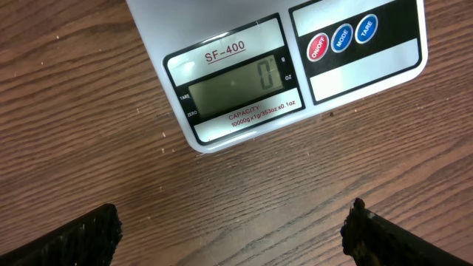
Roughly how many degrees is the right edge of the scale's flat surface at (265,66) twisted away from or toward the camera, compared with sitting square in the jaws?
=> away by 4°
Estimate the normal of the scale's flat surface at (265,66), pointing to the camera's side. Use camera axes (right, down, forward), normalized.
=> (0.06, 0.29, -0.95)
